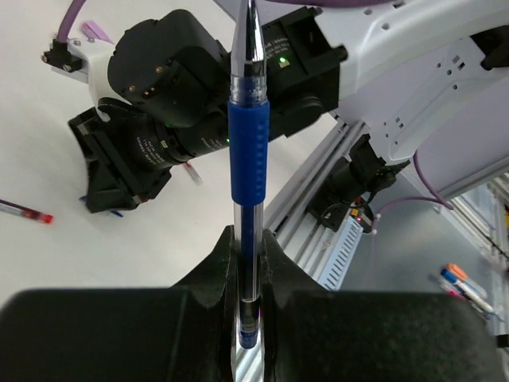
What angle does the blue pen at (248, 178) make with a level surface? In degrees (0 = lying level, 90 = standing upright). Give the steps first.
Ends: upper (248, 0); lower (249, 348)
Axis, lower to upper (right, down, forward): x=0.01, y=-0.83, z=-0.55
Up: x=0.49, y=-0.49, z=-0.72
Result: 54 degrees
